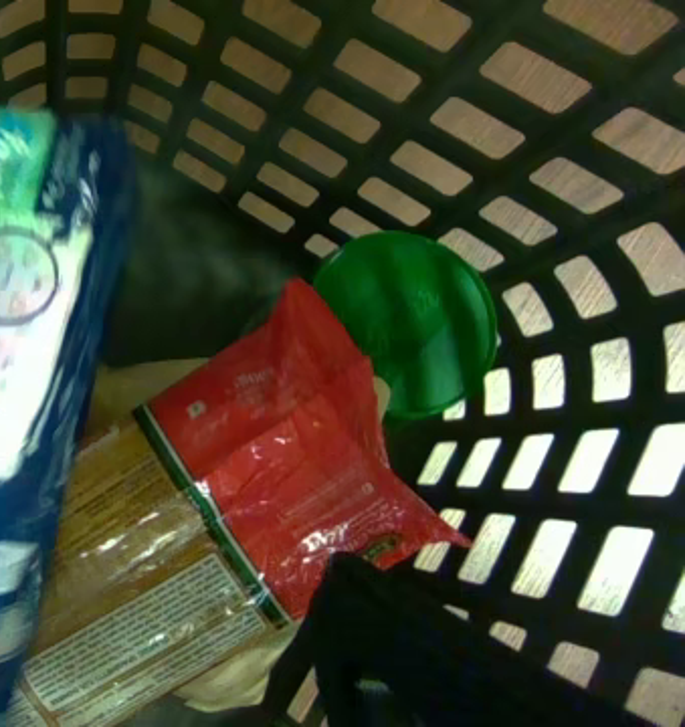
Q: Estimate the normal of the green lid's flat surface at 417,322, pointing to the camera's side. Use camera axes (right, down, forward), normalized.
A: (0.18, -0.10, -0.98)
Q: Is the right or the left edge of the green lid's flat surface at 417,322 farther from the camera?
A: right
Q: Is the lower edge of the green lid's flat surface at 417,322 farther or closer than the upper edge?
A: closer
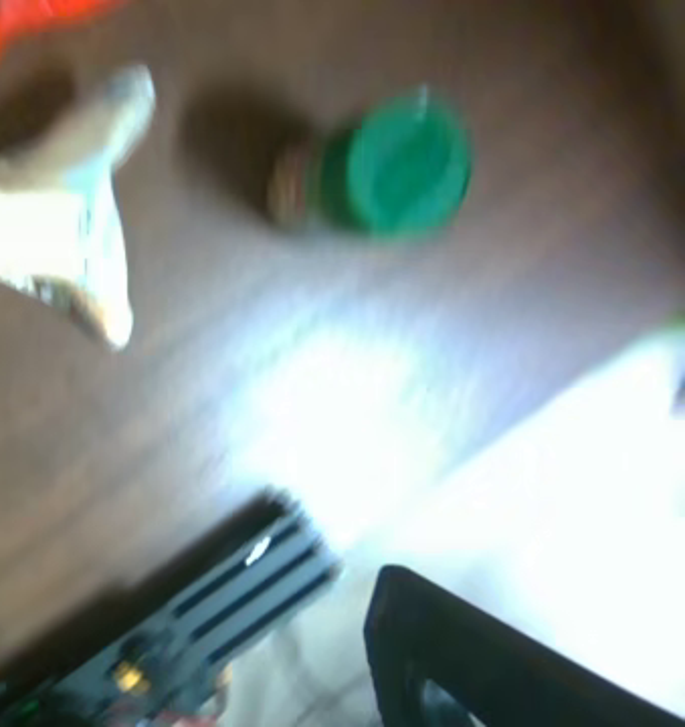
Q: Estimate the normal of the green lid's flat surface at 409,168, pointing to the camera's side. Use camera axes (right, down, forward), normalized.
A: (0.54, 0.12, -0.83)
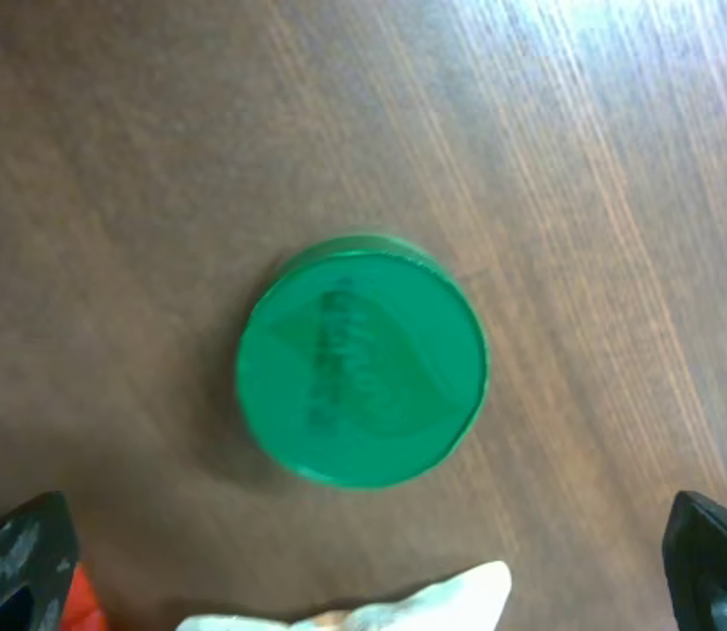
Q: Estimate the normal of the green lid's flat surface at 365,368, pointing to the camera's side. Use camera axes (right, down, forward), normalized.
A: (0.04, 0.24, -0.97)
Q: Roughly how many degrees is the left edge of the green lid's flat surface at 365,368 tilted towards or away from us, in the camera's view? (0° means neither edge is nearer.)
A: towards by 3 deg
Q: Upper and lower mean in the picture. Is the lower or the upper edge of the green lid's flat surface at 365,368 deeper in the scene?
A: lower
